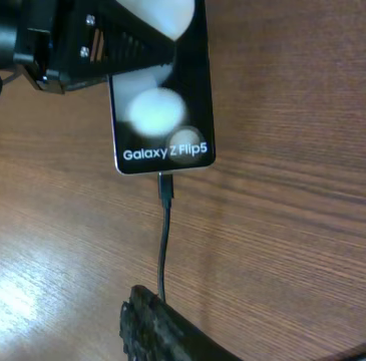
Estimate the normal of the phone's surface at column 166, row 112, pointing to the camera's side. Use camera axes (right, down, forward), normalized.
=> [0.31, 0.08, -0.95]
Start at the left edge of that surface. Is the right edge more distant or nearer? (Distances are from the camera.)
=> More distant.
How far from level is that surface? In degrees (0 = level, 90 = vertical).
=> 41°.
